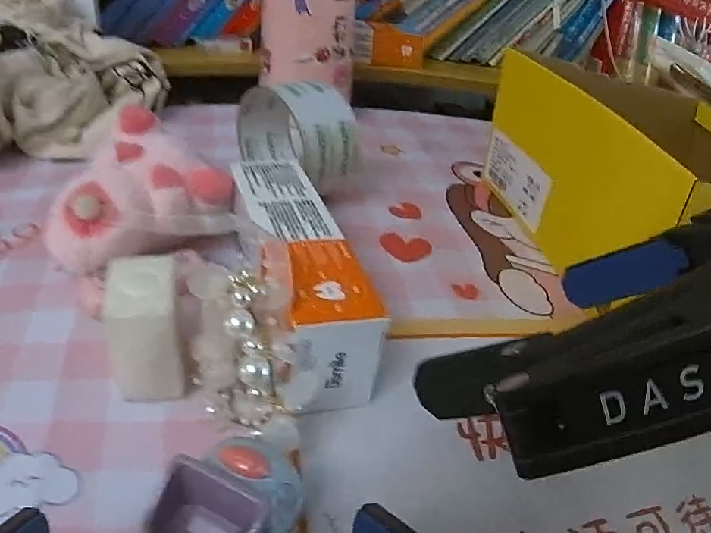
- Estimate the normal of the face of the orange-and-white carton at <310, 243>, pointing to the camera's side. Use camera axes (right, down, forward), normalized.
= x=0.14, y=-0.83, z=-0.54
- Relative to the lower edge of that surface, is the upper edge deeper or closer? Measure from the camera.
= Deeper
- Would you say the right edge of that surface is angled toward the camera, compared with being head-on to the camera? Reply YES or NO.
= NO
